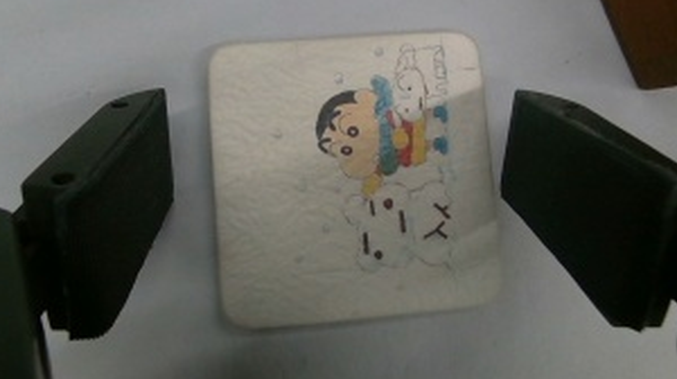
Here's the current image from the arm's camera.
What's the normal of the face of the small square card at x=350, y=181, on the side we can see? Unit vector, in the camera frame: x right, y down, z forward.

[0.10, 0.10, -0.99]

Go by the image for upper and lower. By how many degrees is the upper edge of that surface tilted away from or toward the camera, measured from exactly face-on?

5° toward.

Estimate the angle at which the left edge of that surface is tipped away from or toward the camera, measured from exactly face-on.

7° toward.

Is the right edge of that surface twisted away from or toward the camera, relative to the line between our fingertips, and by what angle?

2° away.

